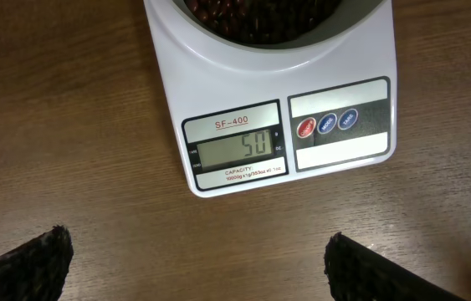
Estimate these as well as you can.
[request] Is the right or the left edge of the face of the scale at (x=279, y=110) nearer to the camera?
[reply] Left
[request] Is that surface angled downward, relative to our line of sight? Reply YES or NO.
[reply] YES
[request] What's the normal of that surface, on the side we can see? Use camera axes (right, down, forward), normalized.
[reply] x=0.11, y=0.29, z=-0.95
